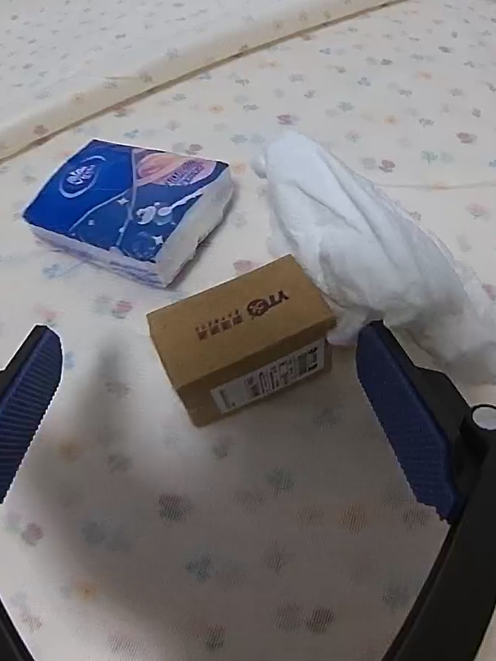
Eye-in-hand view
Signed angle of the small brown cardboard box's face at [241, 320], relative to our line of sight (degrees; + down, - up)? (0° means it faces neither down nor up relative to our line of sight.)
-30
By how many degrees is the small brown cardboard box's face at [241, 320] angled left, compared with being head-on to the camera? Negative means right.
6
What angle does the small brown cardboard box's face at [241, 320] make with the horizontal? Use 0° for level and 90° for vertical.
3 degrees
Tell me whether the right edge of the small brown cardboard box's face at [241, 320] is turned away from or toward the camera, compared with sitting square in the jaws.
Toward the camera
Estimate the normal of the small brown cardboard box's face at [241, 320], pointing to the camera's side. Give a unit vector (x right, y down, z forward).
(-0.08, -0.47, -0.88)
